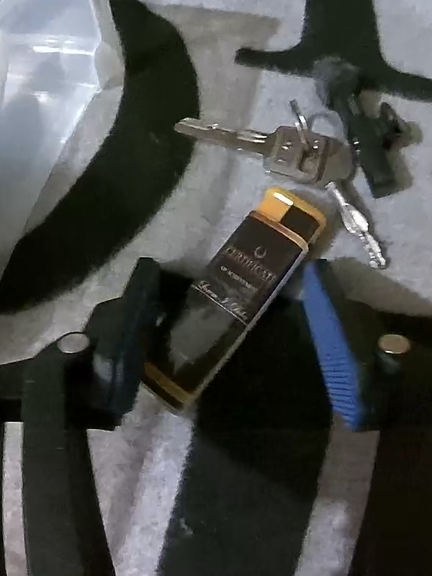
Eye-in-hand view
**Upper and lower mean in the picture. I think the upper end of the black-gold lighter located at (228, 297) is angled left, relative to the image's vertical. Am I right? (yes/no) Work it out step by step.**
Ends: upper (296, 195); lower (156, 396)
Result: no

